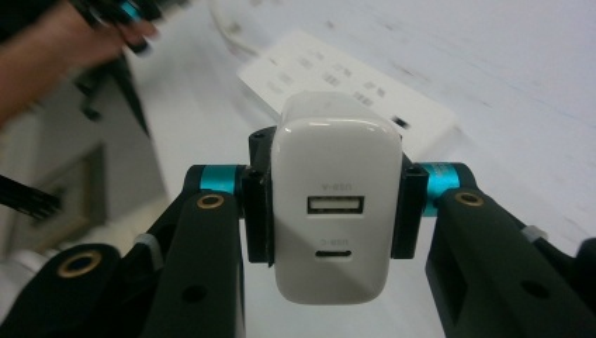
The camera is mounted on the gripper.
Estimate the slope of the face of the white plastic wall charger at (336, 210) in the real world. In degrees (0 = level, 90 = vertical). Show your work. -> Normal (right, down, forward): x=-0.02, y=0.33, z=-0.94
Up: x=-0.35, y=-0.51, z=-0.79
Result: 55 degrees
